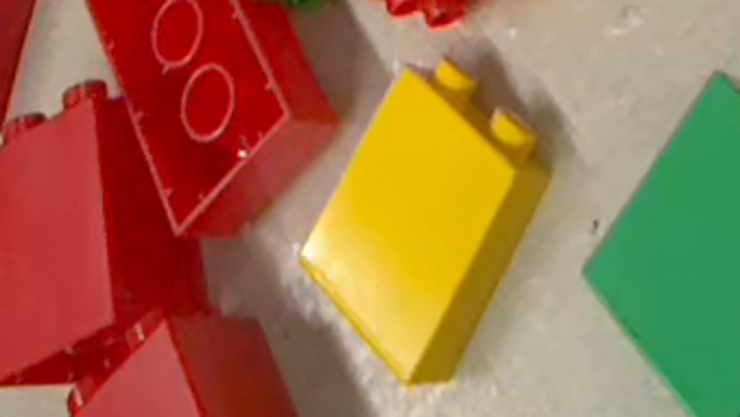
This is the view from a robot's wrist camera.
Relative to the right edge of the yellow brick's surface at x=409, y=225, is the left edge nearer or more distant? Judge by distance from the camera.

more distant

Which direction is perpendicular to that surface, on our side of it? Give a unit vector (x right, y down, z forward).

[-0.47, -0.05, -0.88]

